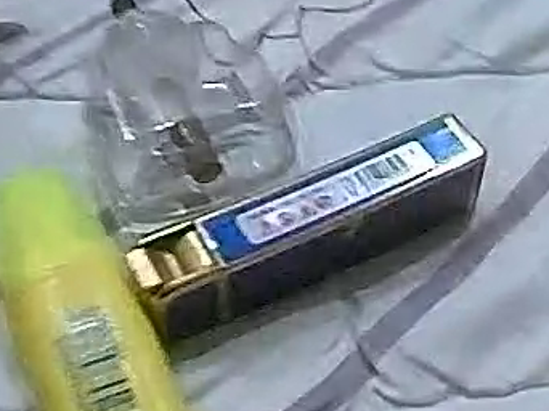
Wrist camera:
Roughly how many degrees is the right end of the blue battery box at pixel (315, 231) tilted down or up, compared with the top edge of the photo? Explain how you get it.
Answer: Ends: right (486, 150); left (142, 305)
Result: Up by 24°
